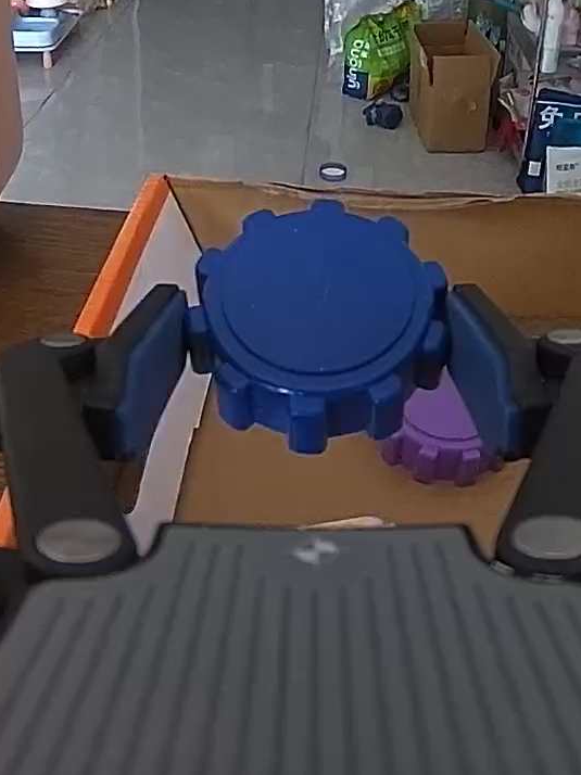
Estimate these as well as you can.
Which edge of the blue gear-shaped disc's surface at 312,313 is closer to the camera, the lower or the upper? The lower edge
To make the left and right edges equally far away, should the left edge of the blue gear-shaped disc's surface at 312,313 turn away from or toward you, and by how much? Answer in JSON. {"turn": "toward", "degrees": 2}
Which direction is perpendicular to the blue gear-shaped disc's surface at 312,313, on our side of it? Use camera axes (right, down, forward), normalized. x=-0.05, y=-0.55, z=-0.83
